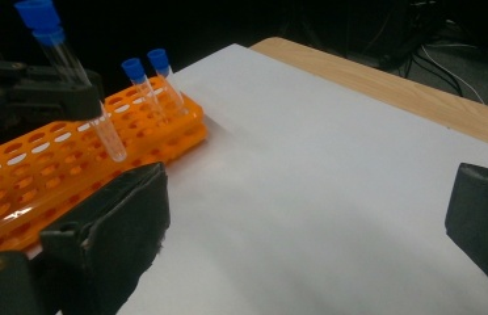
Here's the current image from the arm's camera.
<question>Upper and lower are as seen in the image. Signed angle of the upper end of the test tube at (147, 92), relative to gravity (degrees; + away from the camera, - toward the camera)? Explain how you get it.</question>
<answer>Ends: upper (128, 59); lower (164, 123)
Axis, lower to upper (right, down, forward): [-0.18, -0.59, -0.79]
Up: [-0.20, -0.69, -0.69]
Result: -8</answer>
